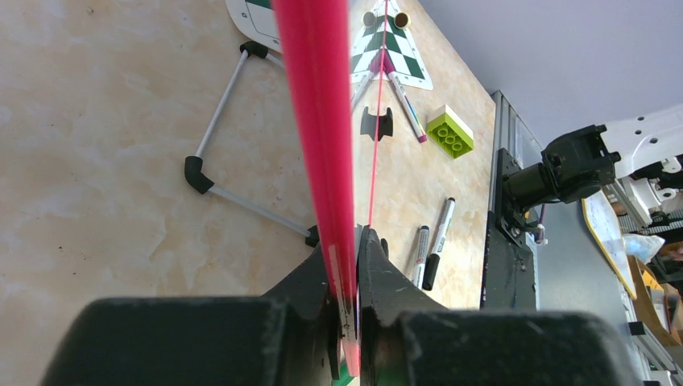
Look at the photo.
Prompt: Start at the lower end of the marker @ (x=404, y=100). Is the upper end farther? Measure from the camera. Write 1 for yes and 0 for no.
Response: 1

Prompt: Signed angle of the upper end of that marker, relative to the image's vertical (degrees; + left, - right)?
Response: 25

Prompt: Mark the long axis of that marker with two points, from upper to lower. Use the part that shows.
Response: (x=383, y=56) and (x=423, y=142)

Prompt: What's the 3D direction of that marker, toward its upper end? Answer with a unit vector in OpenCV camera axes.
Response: [-0.40, -0.91, 0.07]

